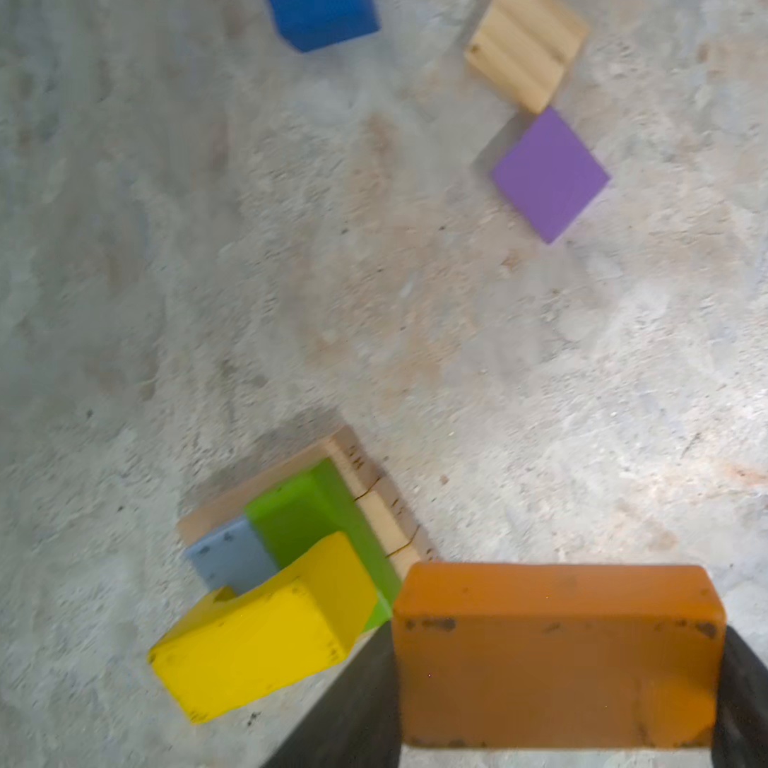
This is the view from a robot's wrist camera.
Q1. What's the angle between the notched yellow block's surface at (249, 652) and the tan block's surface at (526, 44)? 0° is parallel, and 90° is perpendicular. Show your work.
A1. Normal (right, down, forward): (-0.34, 0.23, -0.91)
Other normal: (-0.34, 0.23, -0.91)
Result: 0°

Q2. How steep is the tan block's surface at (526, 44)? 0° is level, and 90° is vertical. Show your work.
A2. Normal (right, down, forward): (-0.34, 0.23, -0.91)
Up: (-0.34, 0.23, -0.91)
Result: 1°

